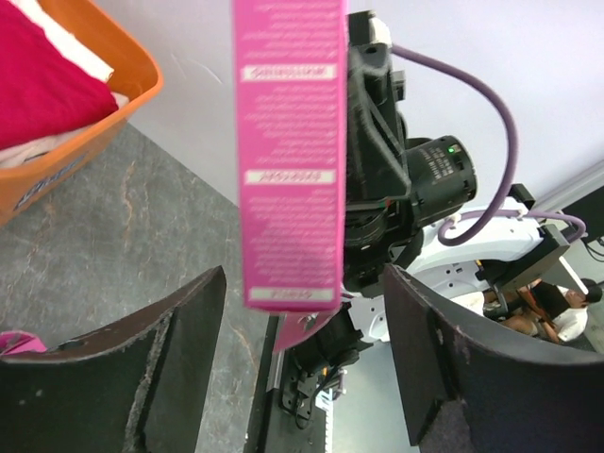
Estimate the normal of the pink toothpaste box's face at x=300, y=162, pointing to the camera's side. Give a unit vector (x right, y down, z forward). [-0.05, 0.21, -0.98]
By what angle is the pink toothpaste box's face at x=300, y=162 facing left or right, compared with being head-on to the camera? left by 3°
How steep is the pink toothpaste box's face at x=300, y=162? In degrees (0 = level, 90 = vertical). 72°
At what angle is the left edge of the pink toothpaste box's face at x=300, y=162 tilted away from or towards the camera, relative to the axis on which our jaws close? away by 2°
